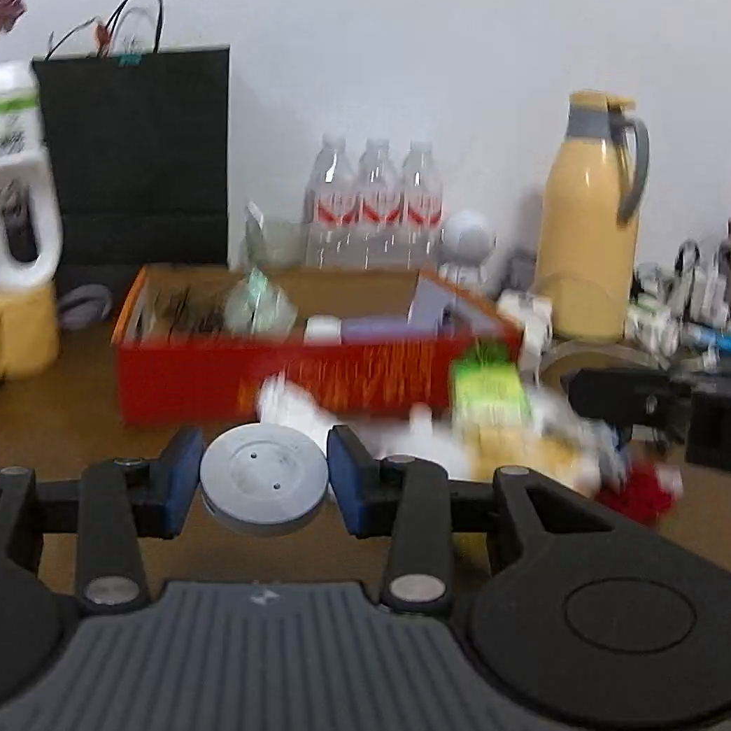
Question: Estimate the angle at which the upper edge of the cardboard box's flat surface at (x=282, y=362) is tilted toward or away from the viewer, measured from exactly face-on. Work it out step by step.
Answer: Normal (right, down, forward): x=0.28, y=0.44, z=-0.85
Result: 26 degrees toward

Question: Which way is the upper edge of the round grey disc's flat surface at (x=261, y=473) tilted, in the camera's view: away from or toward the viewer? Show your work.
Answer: Normal (right, down, forward): x=0.10, y=-0.72, z=-0.69
Result: away

